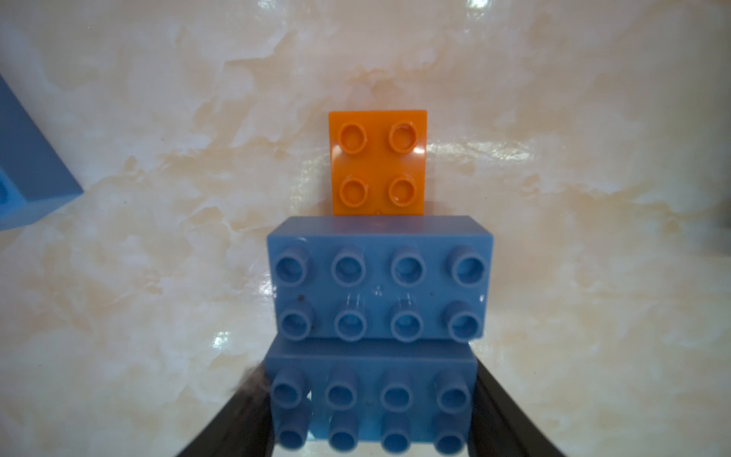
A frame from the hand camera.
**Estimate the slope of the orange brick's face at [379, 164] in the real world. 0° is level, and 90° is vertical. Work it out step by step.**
Normal (right, down, forward): x=-0.02, y=0.27, z=-0.96
Up: x=-0.01, y=0.26, z=-0.97
Result: 1 degree

